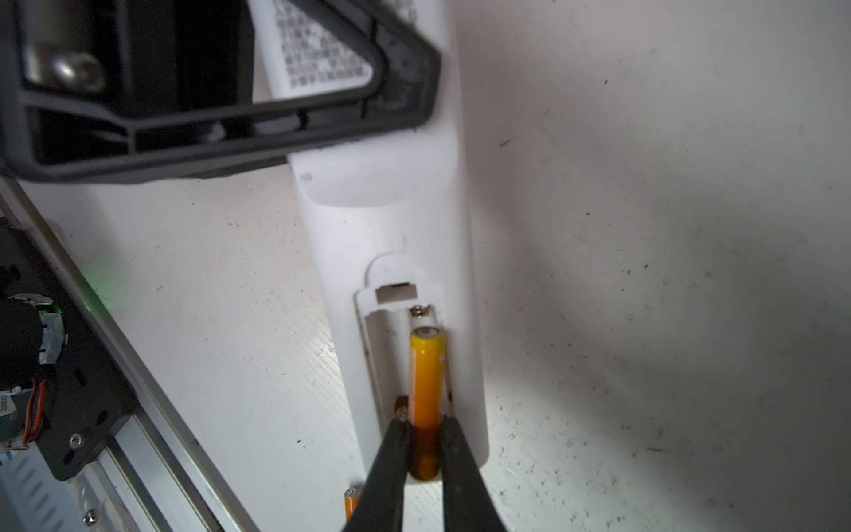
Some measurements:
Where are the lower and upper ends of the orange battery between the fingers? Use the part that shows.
(x=422, y=480) and (x=428, y=326)
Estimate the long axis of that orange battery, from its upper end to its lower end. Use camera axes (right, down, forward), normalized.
[-0.04, 0.99, 0.13]
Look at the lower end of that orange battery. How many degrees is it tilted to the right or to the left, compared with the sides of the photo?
Left by 2 degrees
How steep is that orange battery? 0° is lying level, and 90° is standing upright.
14 degrees
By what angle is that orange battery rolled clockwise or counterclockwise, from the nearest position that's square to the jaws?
CW by 3 degrees
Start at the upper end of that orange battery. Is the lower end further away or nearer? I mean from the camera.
Further away
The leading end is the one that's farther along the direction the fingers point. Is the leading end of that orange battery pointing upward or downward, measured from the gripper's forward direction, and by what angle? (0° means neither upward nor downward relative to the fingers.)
Up by 70 degrees
